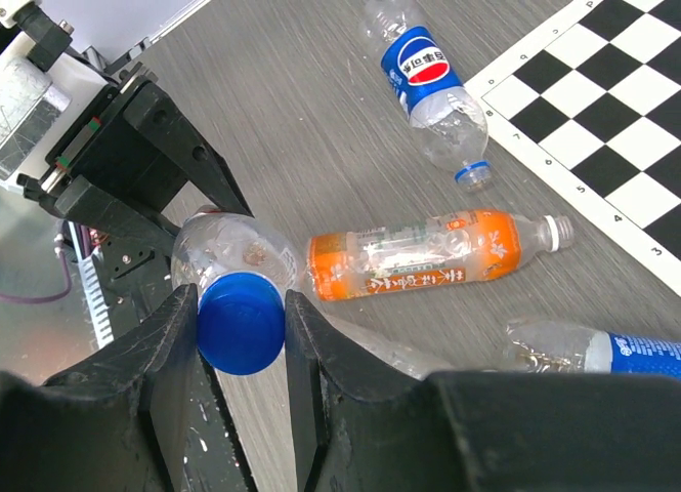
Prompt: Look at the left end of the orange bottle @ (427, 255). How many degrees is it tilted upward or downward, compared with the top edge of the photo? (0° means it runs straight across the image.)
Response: 10° down

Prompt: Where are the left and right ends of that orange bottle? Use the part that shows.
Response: (307, 277) and (572, 229)

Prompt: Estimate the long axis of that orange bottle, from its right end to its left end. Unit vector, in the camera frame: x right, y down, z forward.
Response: x=-0.97, y=0.19, z=0.14

